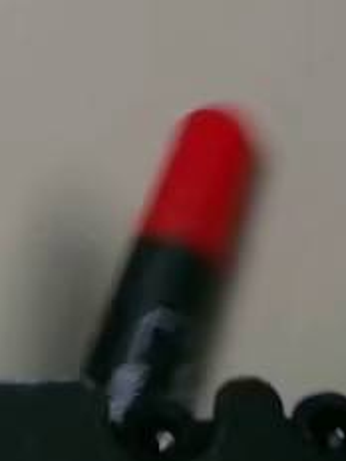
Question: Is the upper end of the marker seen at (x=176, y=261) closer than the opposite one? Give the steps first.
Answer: Ends: upper (x=238, y=113); lower (x=109, y=419)
Axis, lower to upper (right, down, forward): x=0.37, y=-0.83, z=0.41
Result: no

